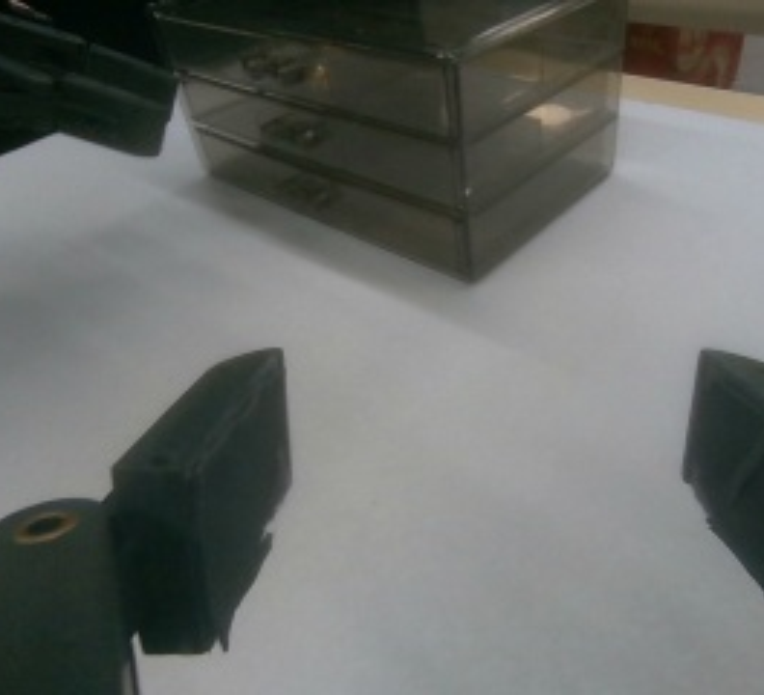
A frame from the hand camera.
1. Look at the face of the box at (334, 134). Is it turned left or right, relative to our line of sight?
Left
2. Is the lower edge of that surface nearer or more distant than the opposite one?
More distant
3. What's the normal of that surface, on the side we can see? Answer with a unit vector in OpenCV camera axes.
x=-0.71, y=0.52, z=-0.48
